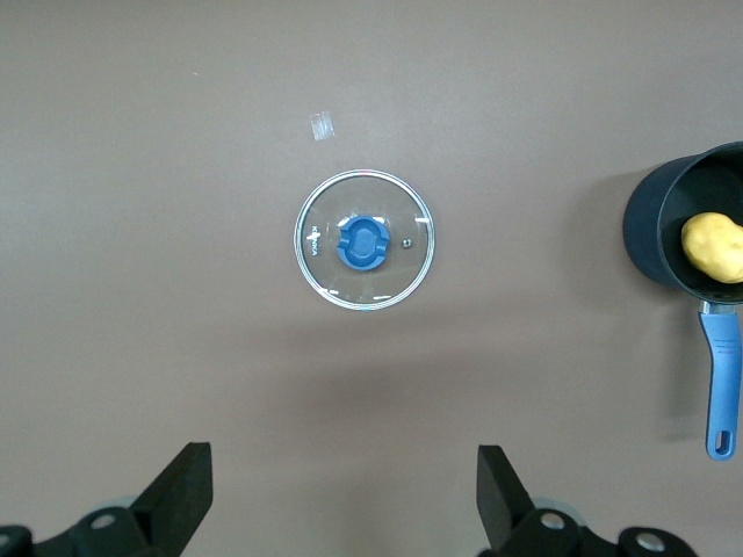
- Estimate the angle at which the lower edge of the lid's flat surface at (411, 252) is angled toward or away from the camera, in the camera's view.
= 4° away
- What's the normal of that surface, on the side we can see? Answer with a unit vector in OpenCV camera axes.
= x=-0.02, y=0.14, z=-0.99
